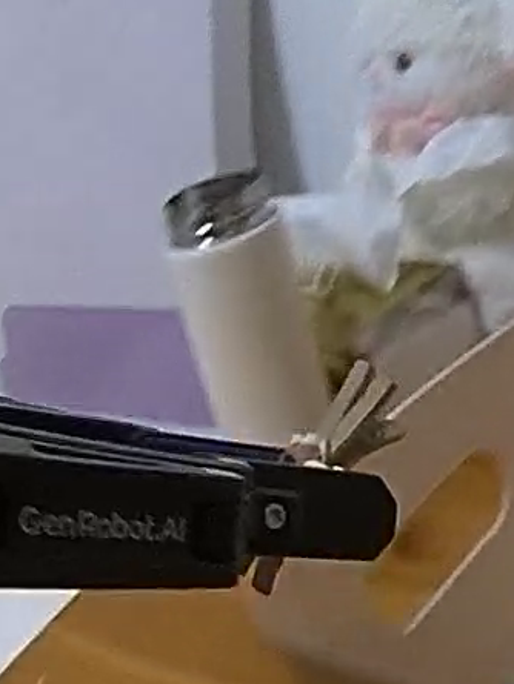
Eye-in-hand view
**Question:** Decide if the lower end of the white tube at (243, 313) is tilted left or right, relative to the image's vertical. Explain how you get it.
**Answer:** Ends: lower (283, 445); upper (210, 180)
Result: Right

